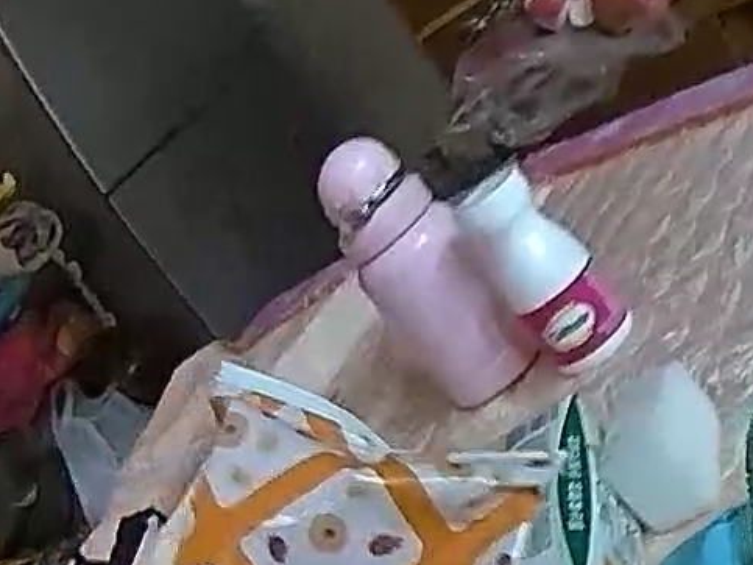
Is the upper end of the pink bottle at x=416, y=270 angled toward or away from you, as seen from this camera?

Toward.

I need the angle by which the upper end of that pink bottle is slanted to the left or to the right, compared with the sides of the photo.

Left by 29 degrees.

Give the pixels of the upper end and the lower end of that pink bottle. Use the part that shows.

x=347, y=139 and x=491, y=398

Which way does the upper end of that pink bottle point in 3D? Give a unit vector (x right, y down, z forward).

[-0.53, -0.83, -0.16]

